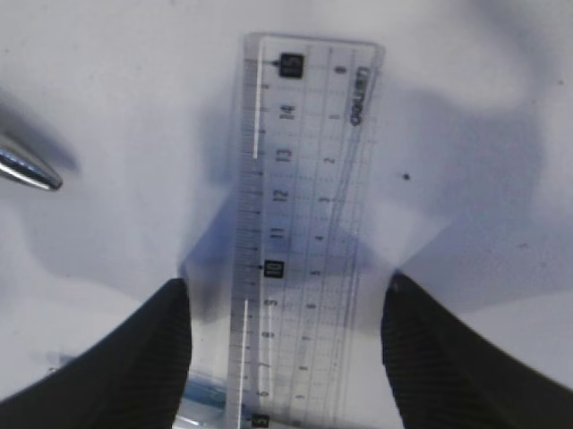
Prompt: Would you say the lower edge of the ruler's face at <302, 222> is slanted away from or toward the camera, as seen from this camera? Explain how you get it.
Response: Normal (right, down, forward): (-0.06, 0.47, -0.88)
Result: Away from the camera.

